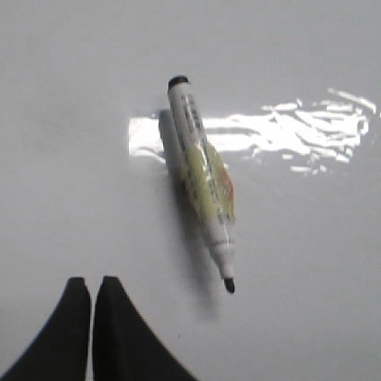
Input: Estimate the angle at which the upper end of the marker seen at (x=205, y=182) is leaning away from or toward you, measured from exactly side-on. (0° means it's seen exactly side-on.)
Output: 17° away
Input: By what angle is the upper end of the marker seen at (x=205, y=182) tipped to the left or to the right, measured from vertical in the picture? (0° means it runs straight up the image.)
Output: 15° left
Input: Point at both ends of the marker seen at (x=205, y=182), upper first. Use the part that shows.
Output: (x=176, y=76) and (x=234, y=292)
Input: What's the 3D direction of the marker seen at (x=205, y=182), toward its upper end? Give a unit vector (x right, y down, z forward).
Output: x=-0.23, y=-0.94, z=0.26
